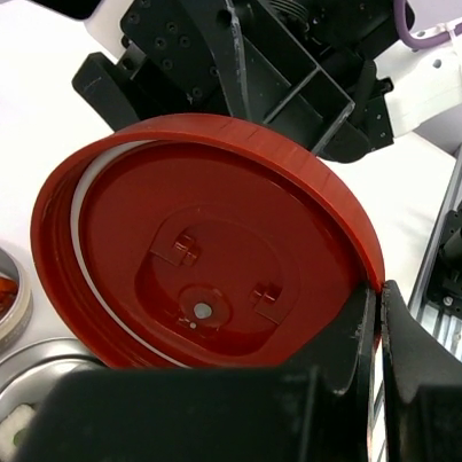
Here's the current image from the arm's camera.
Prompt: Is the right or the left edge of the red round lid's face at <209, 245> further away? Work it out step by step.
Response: Normal (right, down, forward): [-0.33, 0.53, -0.78]
Result: the left edge

